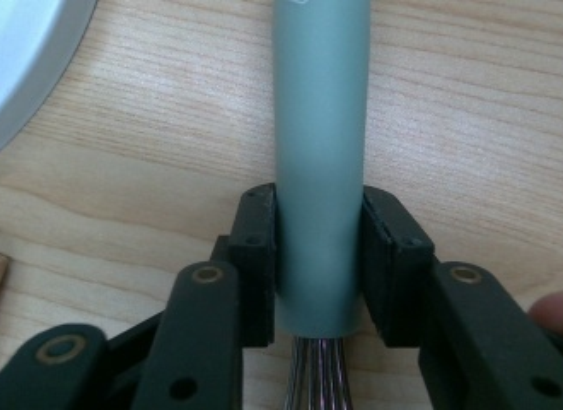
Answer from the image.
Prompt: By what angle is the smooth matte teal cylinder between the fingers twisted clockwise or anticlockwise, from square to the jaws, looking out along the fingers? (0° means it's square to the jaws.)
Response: 0 degrees

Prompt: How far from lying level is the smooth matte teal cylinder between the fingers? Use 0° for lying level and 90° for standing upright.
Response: 4 degrees

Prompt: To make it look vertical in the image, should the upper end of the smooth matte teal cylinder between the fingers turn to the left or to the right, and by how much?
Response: turn it 1 degree left

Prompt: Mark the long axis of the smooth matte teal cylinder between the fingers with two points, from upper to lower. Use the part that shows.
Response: [322, 0] and [316, 336]

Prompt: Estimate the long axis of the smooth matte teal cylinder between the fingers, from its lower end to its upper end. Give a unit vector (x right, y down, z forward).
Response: [0.01, -0.99, -0.12]

